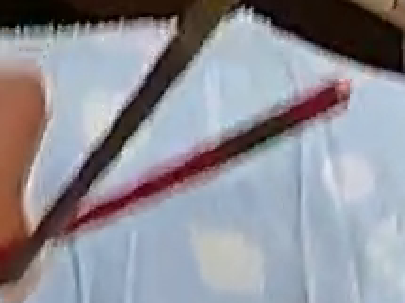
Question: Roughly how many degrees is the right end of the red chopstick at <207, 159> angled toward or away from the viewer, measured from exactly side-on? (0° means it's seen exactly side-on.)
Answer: 28° toward

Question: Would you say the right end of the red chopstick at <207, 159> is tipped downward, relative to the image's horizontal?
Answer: nope

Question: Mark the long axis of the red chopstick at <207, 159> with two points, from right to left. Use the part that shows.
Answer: <350, 85> and <61, 229>

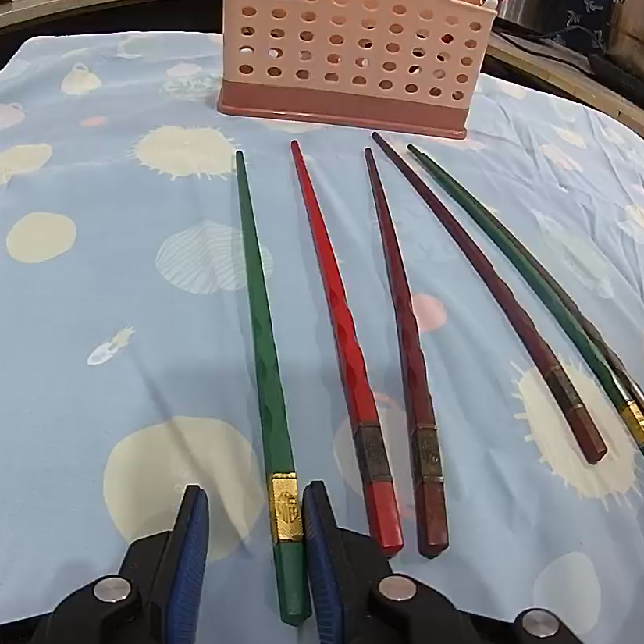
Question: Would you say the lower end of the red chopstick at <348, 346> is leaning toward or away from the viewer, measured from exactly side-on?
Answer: toward

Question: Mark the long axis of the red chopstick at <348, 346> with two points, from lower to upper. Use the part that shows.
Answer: <390, 555> and <292, 140>

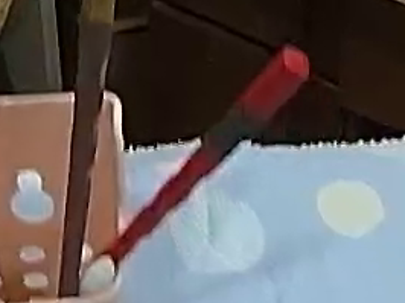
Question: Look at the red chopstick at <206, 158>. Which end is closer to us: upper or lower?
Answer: upper

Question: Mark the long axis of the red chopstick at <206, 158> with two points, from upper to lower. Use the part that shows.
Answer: <304, 54> and <106, 261>

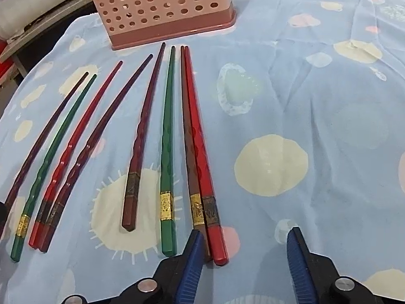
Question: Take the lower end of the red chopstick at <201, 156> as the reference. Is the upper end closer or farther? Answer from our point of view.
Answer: farther

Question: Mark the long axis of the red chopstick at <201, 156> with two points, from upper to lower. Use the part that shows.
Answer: <186, 46> and <221, 265>

